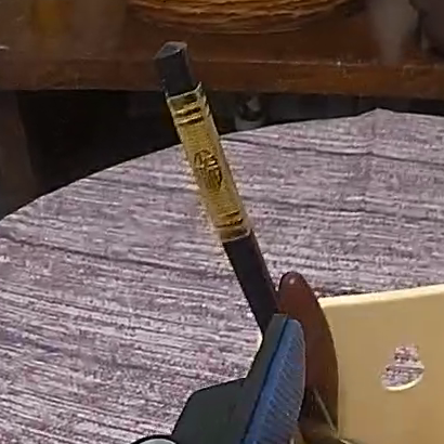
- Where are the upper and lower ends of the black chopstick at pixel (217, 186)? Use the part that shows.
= (167, 43) and (273, 326)
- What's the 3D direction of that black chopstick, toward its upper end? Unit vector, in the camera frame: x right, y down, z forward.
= (-0.34, -0.86, -0.39)
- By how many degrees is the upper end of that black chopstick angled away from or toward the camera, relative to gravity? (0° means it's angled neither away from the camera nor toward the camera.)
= 13° away from the camera.
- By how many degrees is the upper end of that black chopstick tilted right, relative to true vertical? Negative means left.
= -16
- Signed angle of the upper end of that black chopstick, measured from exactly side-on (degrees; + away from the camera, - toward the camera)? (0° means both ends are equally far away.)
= -21
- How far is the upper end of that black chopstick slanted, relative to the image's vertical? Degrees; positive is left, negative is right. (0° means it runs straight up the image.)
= 21
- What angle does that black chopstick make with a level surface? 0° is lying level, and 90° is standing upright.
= 70°.
